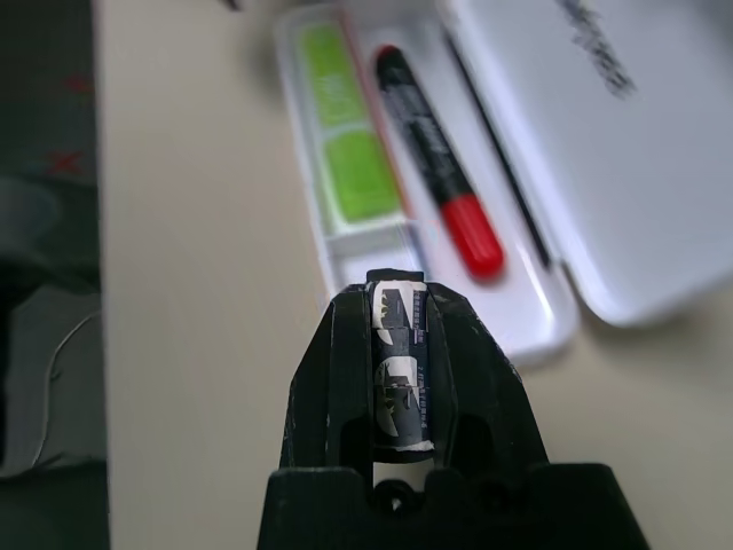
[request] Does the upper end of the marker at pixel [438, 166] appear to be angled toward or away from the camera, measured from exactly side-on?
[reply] Away from the camera.
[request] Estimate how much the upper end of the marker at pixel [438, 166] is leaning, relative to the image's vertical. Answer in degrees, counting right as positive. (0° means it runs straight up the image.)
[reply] -28
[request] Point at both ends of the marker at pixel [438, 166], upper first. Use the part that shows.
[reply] [378, 51] and [495, 276]
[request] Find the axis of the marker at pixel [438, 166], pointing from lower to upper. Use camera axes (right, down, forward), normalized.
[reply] [-0.34, -0.87, 0.36]
